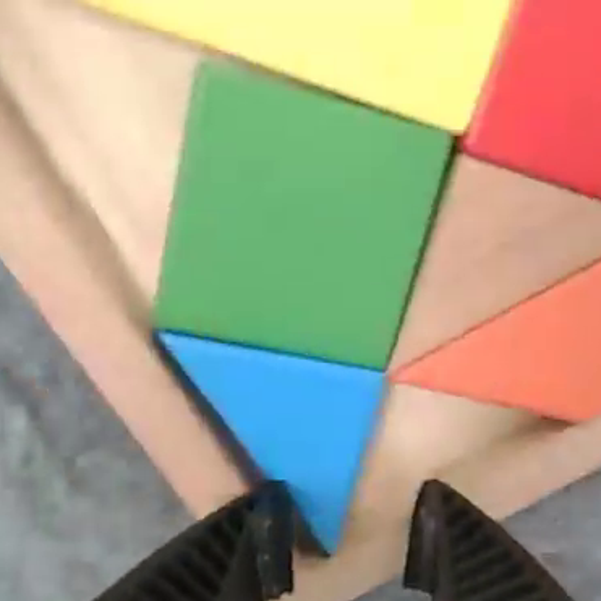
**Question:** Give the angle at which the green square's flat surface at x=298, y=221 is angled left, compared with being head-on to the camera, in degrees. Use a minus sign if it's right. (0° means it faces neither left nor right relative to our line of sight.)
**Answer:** -6

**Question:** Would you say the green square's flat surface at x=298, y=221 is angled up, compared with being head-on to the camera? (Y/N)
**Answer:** N

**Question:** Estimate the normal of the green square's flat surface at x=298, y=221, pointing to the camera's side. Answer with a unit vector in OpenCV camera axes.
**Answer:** [0.11, 0.27, -0.96]

